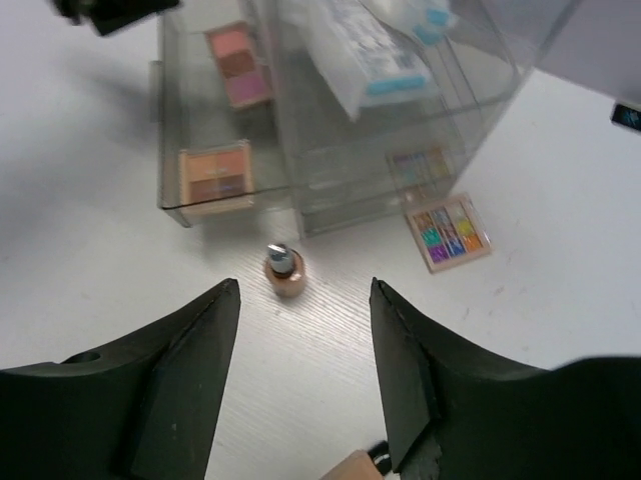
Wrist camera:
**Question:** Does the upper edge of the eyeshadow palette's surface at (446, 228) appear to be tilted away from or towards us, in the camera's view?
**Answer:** Away from us

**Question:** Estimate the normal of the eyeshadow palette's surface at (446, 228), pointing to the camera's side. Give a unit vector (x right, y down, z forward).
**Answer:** (-0.03, -0.38, -0.92)

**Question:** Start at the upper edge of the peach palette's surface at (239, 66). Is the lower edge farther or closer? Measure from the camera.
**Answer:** Closer

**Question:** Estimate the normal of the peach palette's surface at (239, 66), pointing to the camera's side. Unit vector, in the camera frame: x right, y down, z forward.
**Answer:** (-0.03, -0.31, -0.95)

